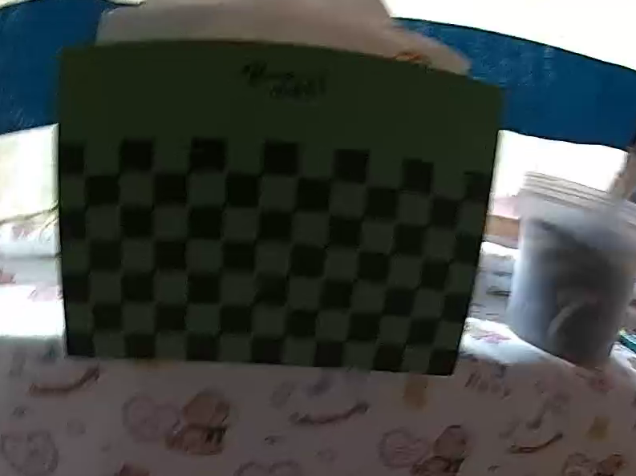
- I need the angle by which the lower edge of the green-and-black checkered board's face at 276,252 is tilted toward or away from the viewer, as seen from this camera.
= 13° away.
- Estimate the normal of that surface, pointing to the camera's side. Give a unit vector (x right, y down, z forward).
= x=0.15, y=0.20, z=-0.97
